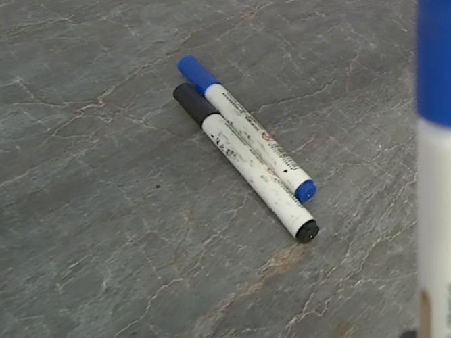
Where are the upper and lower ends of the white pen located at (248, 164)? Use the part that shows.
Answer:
(178, 85) and (313, 238)
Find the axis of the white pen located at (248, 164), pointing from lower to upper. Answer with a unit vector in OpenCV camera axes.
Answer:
[-0.53, -0.63, 0.57]
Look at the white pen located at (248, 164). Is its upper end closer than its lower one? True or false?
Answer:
false
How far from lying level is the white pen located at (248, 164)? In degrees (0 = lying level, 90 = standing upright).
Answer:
1°
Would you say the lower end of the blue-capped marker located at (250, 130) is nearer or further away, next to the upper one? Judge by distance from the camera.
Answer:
nearer
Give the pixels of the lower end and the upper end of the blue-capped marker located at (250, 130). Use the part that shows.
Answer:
(311, 197) and (182, 57)
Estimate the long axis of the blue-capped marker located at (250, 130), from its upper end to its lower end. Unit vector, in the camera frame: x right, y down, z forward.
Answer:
[0.53, 0.63, -0.57]
